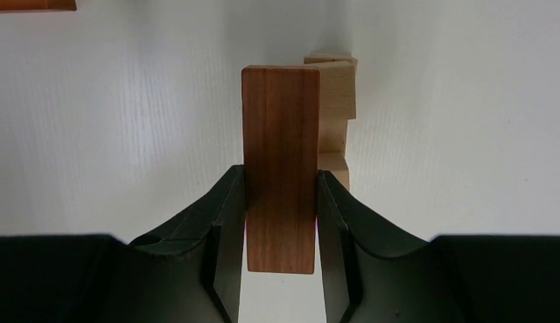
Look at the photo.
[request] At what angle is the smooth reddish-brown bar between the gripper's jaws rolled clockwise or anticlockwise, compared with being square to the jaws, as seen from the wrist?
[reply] clockwise by 1°
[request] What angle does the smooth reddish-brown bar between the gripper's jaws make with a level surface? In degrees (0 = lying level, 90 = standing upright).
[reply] 2°
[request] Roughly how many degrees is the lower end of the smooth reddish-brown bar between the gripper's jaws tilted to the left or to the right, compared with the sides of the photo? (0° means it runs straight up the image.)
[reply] left by 1°
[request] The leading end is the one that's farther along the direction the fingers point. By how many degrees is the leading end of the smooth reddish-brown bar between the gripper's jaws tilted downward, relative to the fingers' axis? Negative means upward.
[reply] -55
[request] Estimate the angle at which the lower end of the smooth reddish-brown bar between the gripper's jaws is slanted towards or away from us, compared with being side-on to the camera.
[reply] away by 23°
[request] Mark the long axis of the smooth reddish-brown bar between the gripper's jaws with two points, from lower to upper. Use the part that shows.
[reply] (278, 274) and (281, 66)
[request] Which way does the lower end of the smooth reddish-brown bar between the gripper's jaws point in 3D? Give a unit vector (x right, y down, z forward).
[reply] [-0.01, 0.94, 0.34]
